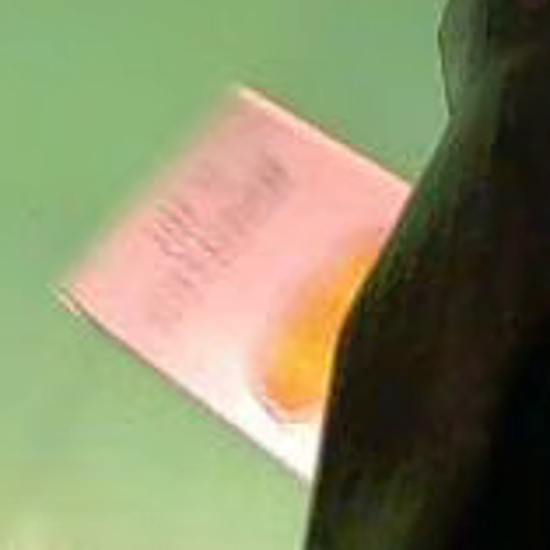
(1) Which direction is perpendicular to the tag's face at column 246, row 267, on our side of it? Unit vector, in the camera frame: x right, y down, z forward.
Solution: [-0.17, -0.39, -0.91]
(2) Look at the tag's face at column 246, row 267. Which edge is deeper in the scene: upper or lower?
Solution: Upper.
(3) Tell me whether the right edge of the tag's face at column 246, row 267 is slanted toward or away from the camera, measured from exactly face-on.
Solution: Toward.
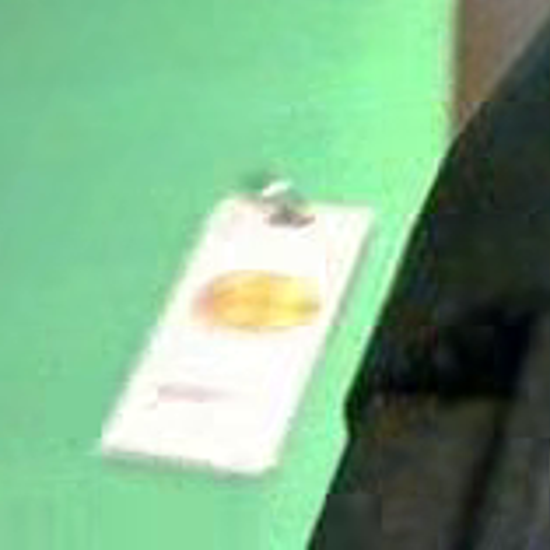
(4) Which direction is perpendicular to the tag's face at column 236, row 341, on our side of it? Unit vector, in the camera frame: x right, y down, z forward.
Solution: [-0.24, -0.54, -0.81]
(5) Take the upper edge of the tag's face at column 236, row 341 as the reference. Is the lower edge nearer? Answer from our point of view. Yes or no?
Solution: Yes.
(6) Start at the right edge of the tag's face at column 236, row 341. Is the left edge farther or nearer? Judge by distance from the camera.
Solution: Farther.
